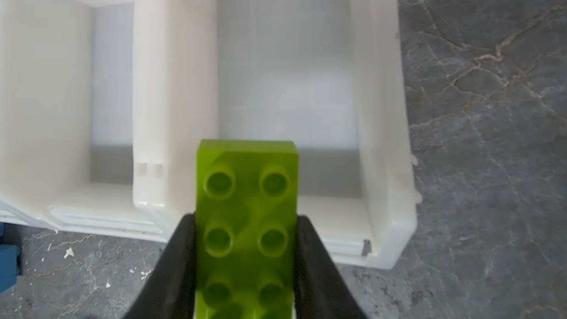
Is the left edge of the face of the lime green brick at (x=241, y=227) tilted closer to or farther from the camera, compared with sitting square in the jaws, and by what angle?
2 degrees farther
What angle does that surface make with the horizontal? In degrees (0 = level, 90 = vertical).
15 degrees
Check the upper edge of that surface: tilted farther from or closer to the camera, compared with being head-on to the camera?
closer
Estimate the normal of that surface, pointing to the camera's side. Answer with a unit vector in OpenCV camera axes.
(0.11, 0.26, -0.96)
